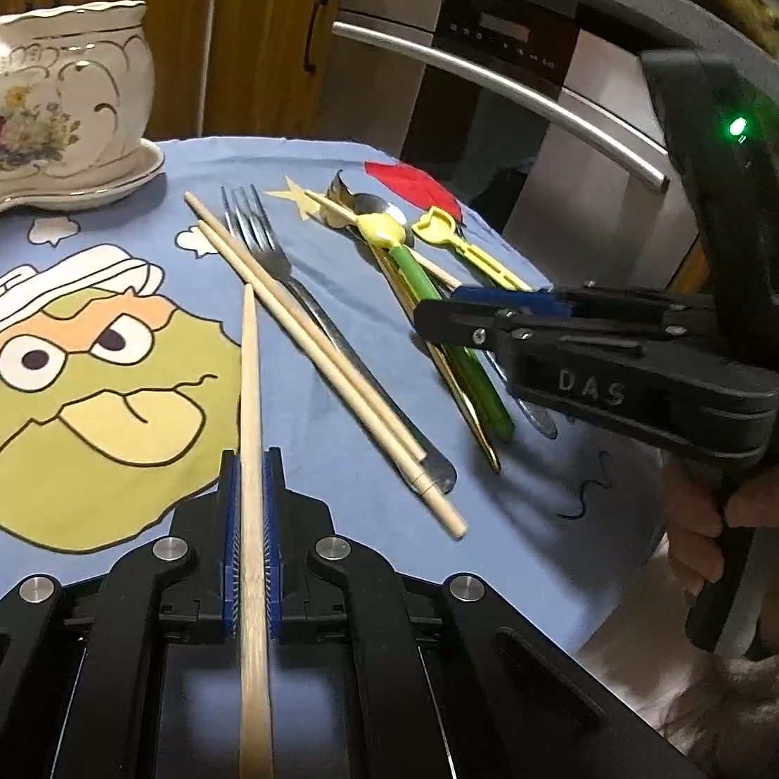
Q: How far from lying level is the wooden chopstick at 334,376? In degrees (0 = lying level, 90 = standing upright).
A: 2 degrees.
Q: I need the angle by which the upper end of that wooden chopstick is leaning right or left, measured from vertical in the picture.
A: 40 degrees left.
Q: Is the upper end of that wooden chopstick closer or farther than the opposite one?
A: Farther.
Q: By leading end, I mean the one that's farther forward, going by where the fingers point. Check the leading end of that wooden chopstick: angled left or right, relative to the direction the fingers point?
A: Left.
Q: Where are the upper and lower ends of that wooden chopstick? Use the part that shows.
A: 199,220 and 462,536
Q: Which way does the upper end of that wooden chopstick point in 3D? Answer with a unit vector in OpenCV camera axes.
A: (-0.63, -0.71, 0.33)
